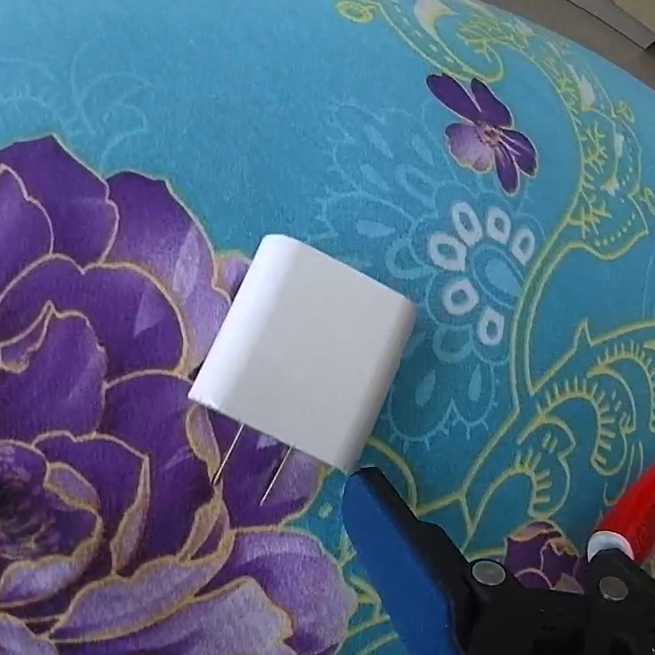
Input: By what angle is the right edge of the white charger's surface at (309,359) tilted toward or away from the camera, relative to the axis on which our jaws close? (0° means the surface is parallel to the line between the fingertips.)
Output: toward by 4°
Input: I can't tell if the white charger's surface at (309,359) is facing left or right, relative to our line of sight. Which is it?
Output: right
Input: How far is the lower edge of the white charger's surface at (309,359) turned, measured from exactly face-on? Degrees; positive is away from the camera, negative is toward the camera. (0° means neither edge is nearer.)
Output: -4
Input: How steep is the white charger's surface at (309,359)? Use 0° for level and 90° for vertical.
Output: 6°
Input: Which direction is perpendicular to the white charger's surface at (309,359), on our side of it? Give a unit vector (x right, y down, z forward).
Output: (0.27, -0.13, -0.95)
